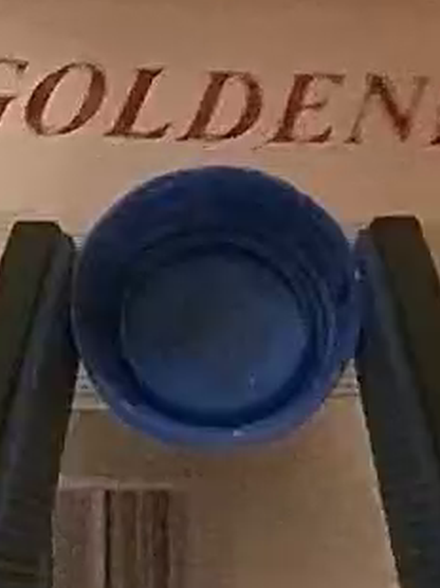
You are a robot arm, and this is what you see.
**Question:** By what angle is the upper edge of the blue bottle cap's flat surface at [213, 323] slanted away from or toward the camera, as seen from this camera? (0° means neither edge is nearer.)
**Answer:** 5° toward

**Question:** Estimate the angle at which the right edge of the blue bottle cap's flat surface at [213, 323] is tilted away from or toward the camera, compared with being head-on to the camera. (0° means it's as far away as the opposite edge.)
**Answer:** 3° toward

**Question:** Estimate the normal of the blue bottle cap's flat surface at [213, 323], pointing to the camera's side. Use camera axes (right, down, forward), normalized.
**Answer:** (-0.05, 0.06, -1.00)

